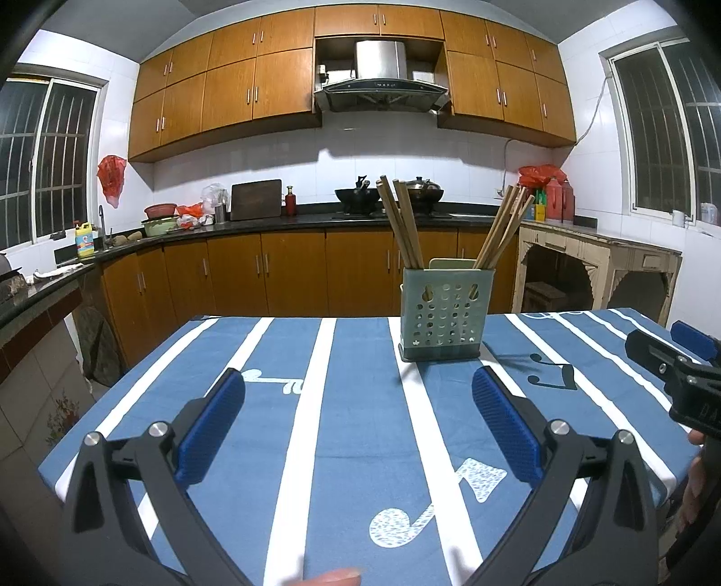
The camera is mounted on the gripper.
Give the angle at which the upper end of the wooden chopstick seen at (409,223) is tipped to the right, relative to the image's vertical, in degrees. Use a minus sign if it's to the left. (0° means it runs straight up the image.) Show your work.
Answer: Ends: upper (398,178); lower (420,268)
Result: -14
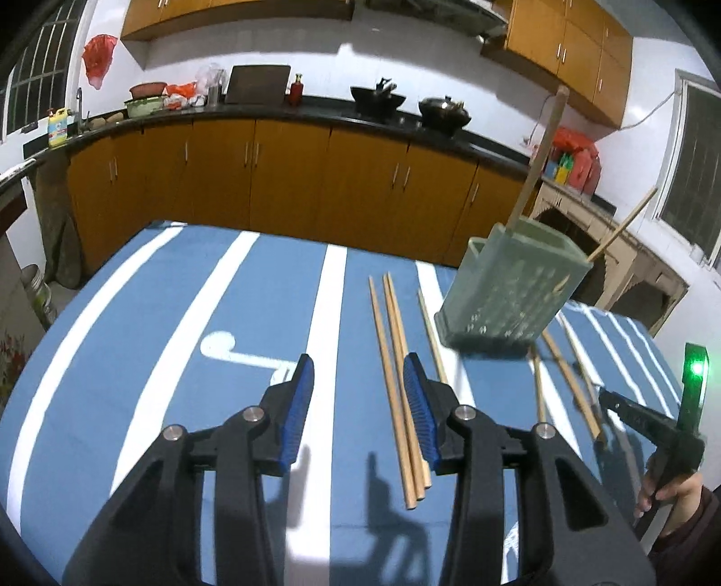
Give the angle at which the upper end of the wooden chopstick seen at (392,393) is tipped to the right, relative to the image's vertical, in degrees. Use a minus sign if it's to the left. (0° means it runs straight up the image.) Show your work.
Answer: Ends: upper (369,276); lower (412,509)
Result: -10
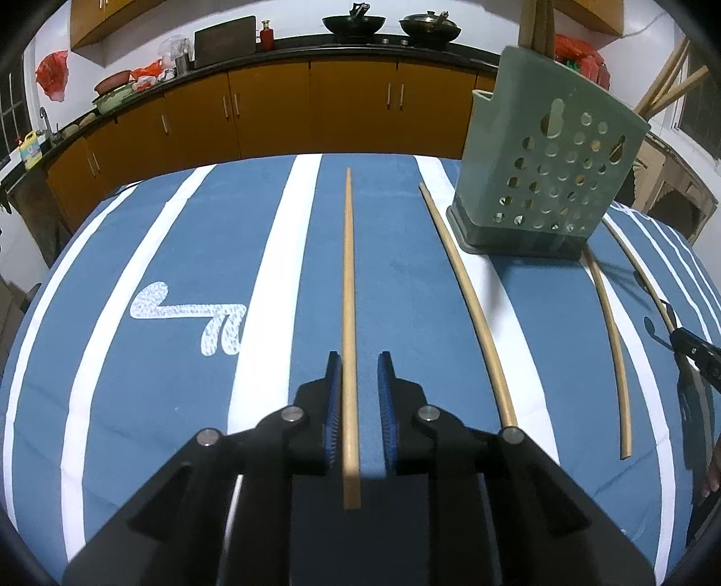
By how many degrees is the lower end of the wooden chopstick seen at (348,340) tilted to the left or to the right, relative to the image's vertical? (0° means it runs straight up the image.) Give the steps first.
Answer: Ends: lower (352,509); upper (348,168)
Result: To the right by 1°.
